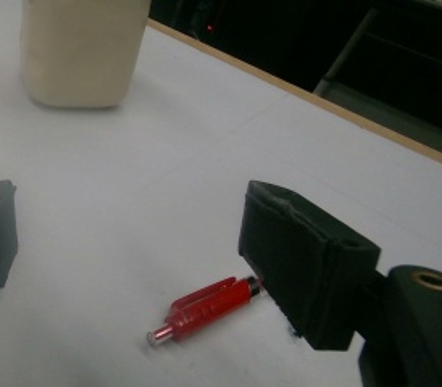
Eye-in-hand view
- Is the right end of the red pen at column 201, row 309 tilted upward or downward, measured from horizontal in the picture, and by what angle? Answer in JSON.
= {"direction": "up", "degrees": 31}
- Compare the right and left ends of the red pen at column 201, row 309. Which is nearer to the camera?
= the left end
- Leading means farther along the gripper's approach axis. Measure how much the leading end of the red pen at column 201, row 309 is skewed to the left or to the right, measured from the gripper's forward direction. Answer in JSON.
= {"direction": "right", "degrees": 59}
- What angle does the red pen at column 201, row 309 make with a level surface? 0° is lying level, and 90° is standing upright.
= 4 degrees
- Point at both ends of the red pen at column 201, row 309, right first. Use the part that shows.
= column 256, row 277 and column 148, row 340
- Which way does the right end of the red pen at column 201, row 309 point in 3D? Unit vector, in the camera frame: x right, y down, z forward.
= (0.66, -0.28, 0.70)
